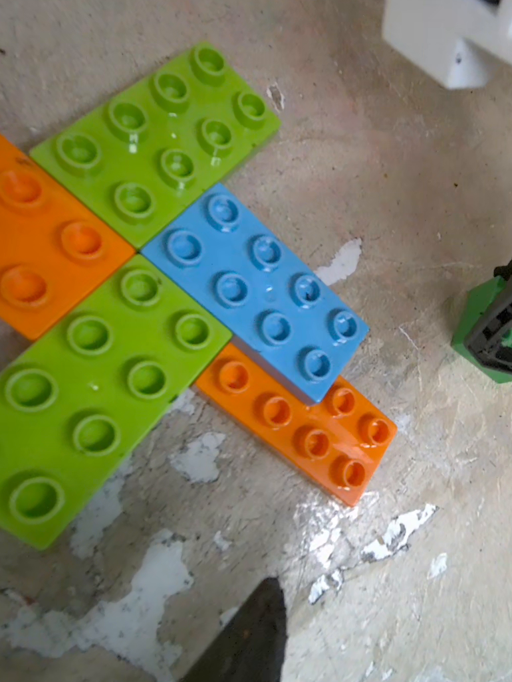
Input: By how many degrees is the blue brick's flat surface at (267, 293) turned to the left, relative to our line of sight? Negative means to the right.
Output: -16
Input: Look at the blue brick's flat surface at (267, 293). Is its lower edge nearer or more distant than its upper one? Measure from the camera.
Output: Nearer
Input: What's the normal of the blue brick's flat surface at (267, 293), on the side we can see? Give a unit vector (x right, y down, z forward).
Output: [0.24, -0.22, -0.94]
